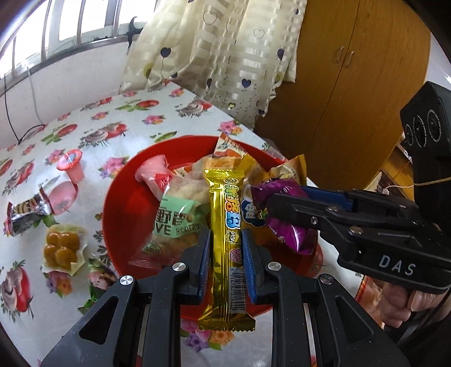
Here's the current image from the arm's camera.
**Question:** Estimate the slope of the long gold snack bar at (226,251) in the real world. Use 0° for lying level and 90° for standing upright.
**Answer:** 8 degrees

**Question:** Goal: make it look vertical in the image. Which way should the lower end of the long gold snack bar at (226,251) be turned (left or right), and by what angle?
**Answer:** Turn it 2 degrees left

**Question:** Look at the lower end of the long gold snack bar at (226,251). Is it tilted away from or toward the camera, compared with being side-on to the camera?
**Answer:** Toward

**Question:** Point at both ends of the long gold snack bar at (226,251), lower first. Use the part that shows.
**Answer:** (229,332) and (223,169)

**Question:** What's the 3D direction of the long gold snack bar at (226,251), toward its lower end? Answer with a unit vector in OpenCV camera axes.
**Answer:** (0.03, 0.81, -0.58)

